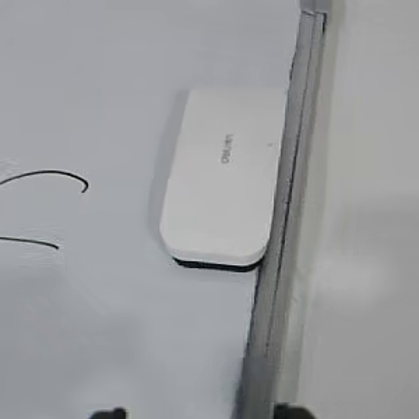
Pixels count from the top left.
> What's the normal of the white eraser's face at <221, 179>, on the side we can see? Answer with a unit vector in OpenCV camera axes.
x=-0.06, y=-0.63, z=-0.78
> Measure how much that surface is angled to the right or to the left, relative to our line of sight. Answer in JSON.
{"direction": "left", "degrees": 3}
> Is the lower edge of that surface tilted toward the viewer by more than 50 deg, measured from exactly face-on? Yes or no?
No
